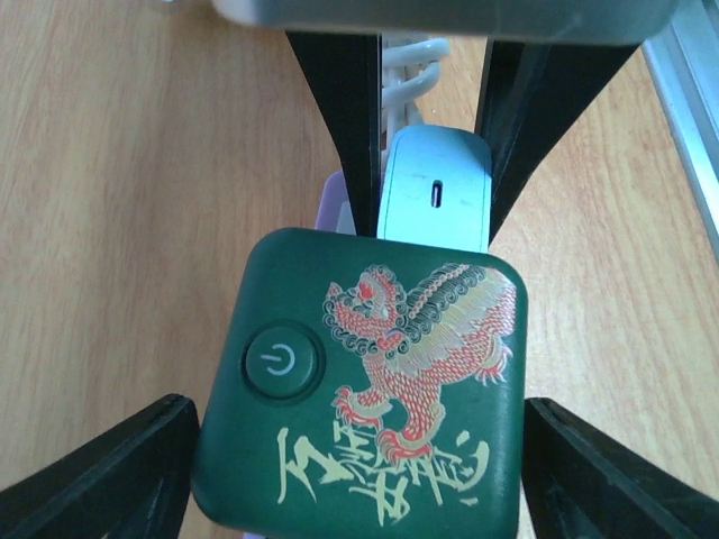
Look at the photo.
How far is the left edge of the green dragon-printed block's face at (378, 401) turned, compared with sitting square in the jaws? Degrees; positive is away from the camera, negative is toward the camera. 1
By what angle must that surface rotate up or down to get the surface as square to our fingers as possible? Turn it down by 45°.
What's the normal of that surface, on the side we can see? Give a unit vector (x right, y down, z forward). (-0.02, -0.31, -0.95)
